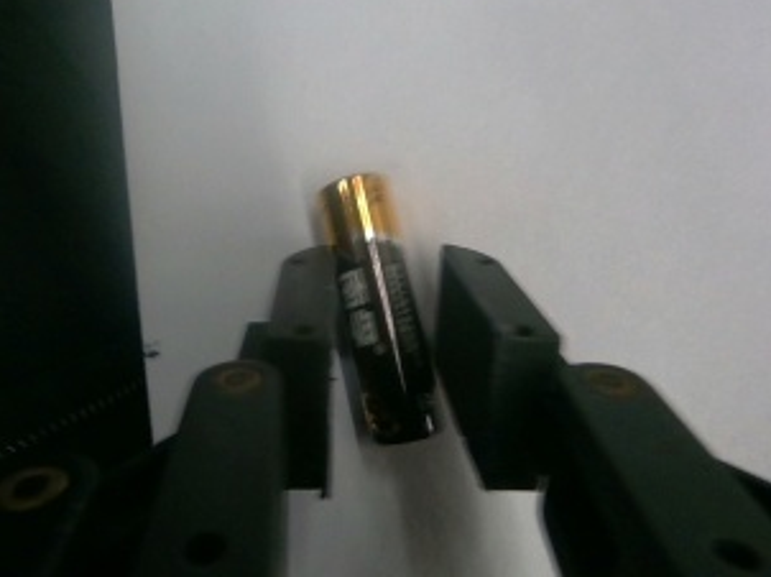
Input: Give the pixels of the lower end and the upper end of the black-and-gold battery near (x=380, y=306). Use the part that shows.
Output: (x=411, y=440) and (x=349, y=176)
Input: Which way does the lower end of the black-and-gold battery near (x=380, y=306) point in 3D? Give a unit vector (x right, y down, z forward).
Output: [0.23, 0.97, -0.01]
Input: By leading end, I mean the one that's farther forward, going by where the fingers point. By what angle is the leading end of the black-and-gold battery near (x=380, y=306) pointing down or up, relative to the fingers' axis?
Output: 68 degrees up
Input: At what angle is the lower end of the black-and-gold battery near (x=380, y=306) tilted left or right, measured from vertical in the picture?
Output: 13 degrees right
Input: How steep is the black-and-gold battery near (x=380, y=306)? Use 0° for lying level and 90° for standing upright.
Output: 5 degrees
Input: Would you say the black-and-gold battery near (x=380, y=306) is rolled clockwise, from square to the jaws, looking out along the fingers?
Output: no
